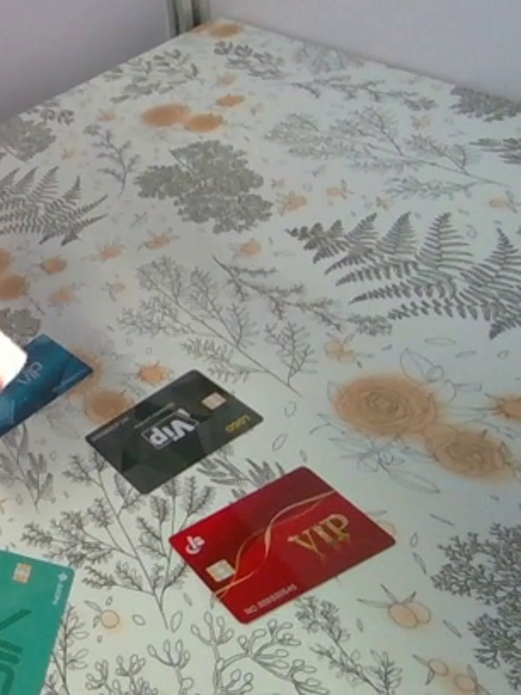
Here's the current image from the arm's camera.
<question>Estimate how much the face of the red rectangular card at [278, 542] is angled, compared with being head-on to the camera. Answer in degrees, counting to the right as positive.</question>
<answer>4</answer>
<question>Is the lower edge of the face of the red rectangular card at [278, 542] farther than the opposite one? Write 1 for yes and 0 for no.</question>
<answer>0</answer>
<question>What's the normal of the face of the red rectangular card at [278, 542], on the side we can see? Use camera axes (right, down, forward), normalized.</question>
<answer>[0.01, -0.68, -0.73]</answer>
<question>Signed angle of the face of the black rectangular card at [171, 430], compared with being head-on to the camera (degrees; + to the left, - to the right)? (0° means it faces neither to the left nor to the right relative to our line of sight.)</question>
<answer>4</answer>
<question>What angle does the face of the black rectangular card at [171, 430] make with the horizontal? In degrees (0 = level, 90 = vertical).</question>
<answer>0 deg</answer>
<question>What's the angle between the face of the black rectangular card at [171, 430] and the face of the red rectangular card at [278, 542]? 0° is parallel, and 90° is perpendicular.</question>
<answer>1 deg</answer>
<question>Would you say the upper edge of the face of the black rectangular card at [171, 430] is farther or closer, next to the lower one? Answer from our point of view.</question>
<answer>farther</answer>
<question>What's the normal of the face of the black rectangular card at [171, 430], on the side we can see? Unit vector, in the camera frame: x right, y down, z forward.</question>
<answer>[-0.01, -0.69, -0.73]</answer>
